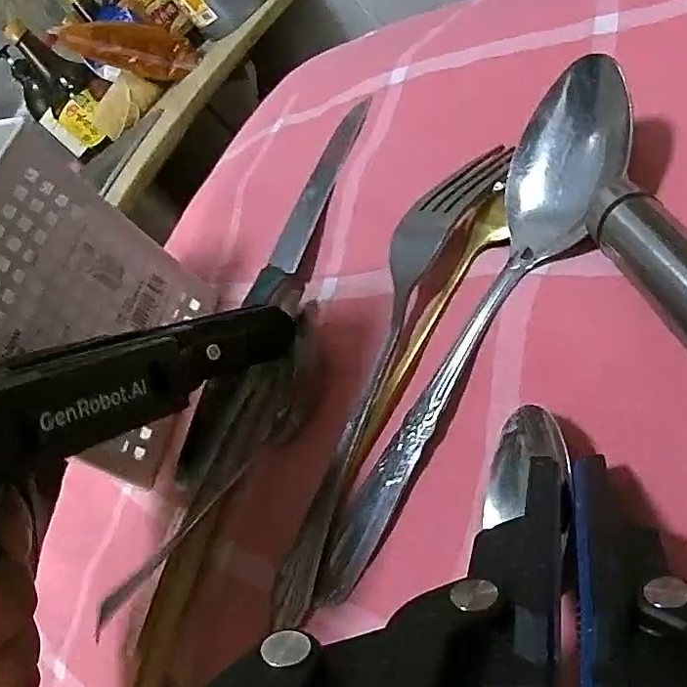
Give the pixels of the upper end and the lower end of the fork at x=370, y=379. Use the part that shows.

x=474, y=132 and x=285, y=631

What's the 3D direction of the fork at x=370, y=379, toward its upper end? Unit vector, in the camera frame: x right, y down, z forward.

x=0.38, y=-0.92, z=0.08

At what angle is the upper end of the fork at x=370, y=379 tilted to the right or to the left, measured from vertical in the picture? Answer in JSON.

{"direction": "right", "degrees": 21}

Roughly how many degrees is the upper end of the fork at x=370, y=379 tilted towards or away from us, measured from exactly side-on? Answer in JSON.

{"direction": "away", "degrees": 3}

